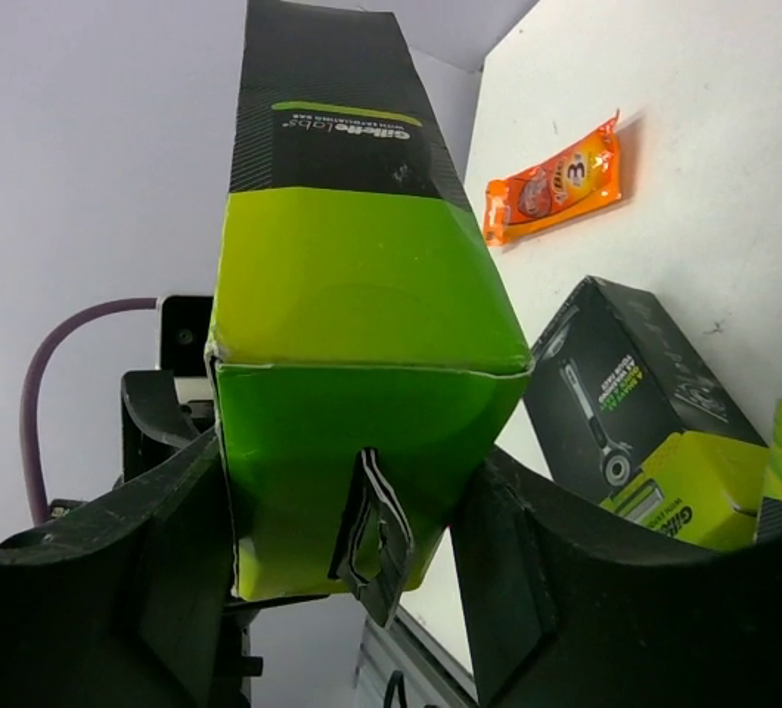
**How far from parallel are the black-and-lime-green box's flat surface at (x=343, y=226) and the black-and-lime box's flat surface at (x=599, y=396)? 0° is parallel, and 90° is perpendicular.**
77 degrees

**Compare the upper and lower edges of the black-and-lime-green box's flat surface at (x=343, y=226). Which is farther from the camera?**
the upper edge

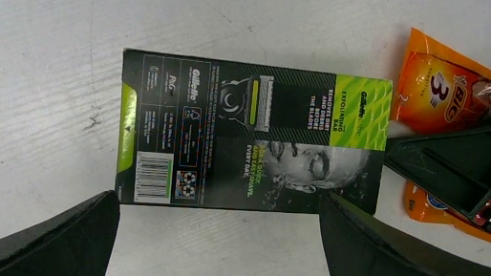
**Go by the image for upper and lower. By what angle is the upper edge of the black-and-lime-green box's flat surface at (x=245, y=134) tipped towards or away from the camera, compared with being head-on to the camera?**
towards the camera by 4 degrees

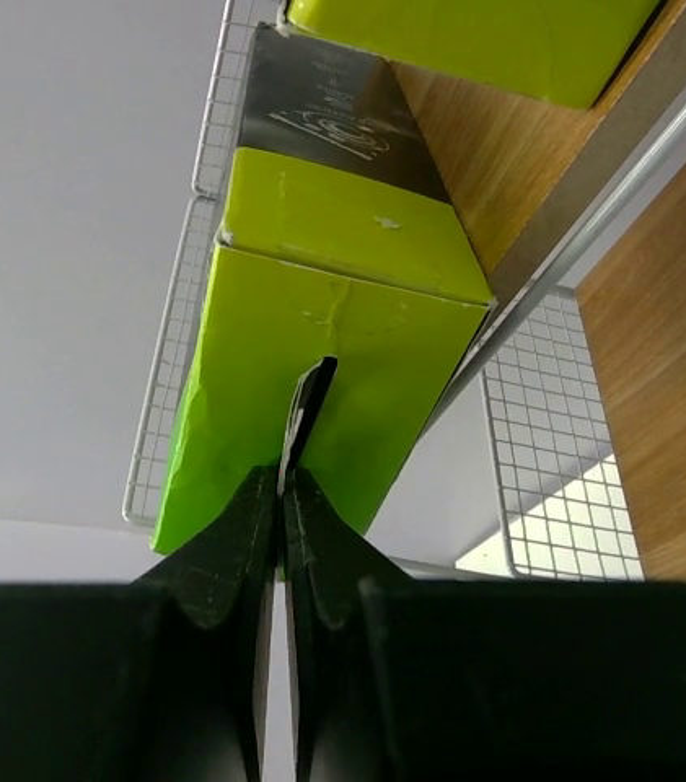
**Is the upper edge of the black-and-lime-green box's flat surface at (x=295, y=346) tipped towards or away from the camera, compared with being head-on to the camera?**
towards the camera

